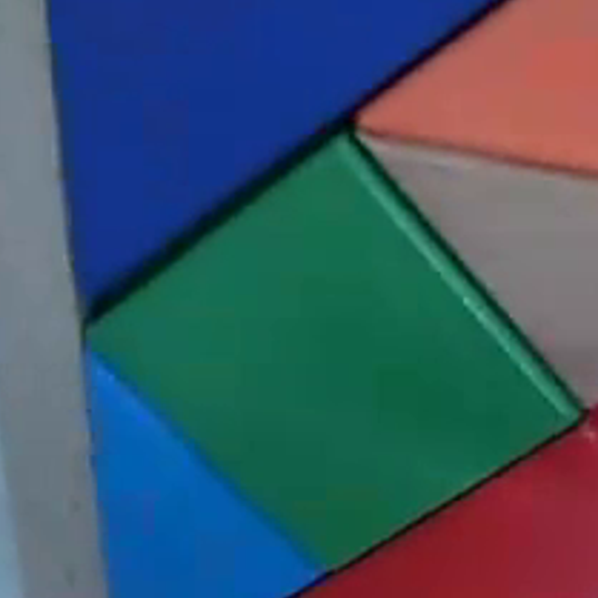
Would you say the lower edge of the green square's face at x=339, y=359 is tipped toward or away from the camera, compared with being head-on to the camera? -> Away.
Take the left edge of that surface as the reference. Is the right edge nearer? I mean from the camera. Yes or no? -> Yes.
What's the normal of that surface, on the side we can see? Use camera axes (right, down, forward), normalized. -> (-0.30, 0.47, -0.83)
